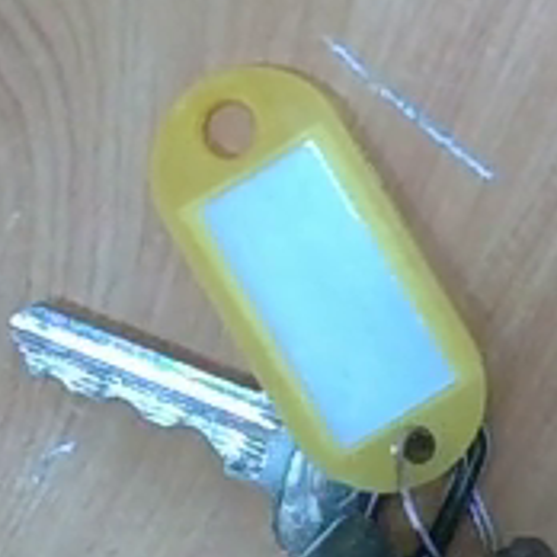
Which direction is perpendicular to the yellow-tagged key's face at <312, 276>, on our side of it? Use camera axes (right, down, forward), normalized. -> [-0.24, -0.02, -0.97]
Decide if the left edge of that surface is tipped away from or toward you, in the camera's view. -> away from me
